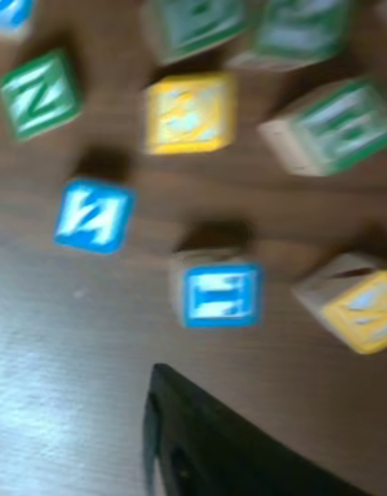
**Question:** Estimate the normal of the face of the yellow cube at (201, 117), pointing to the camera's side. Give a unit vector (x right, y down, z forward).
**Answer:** (0.21, 0.26, -0.94)

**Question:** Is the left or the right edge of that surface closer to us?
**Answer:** the left edge

